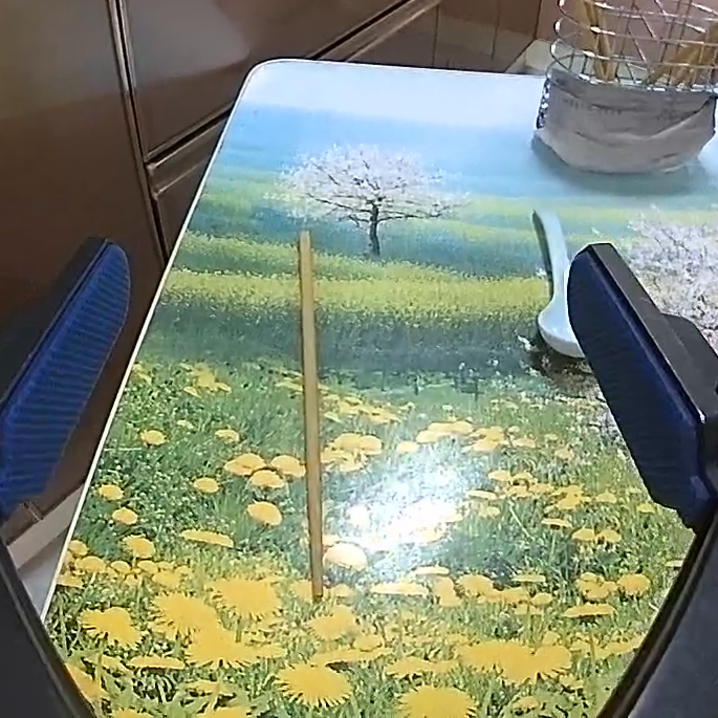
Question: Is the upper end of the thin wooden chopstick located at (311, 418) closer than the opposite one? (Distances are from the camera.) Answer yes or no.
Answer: no

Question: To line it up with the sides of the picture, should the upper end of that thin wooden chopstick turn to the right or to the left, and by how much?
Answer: turn it 2 degrees right

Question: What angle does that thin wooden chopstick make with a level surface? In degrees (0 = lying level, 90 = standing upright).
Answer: 1 degree

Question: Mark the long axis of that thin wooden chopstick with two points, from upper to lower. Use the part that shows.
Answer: (305, 231) and (320, 602)

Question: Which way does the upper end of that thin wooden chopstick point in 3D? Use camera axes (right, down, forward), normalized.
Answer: [-0.08, -0.82, 0.57]

